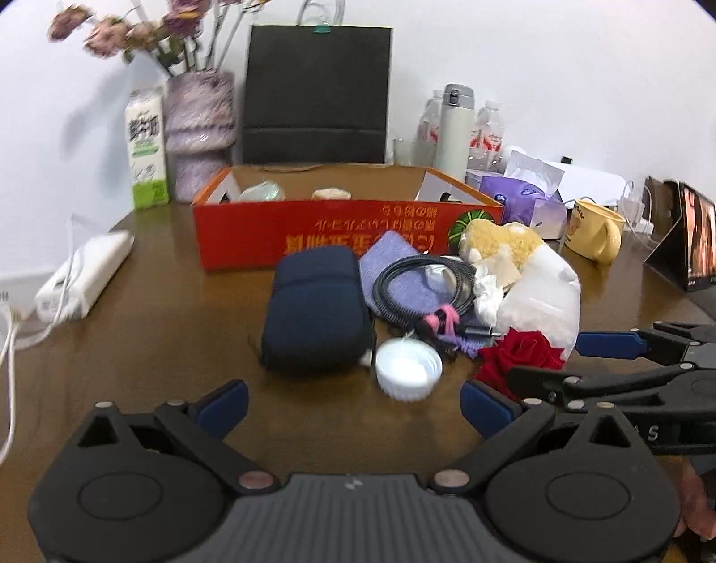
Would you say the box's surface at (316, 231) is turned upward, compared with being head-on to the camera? no
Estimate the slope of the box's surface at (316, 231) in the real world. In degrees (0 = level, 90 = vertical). 88°
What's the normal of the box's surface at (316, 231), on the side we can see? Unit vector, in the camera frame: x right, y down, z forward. [0.18, 0.52, -0.84]
